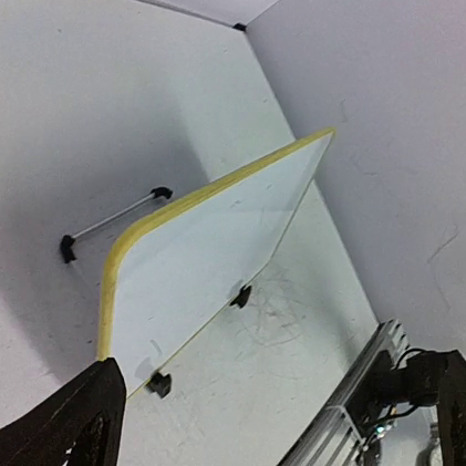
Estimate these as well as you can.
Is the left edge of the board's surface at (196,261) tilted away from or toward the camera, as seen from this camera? Toward.
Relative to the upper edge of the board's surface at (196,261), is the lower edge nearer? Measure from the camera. No.
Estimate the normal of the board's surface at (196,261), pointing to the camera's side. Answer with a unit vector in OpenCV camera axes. x=0.79, y=0.56, z=-0.27
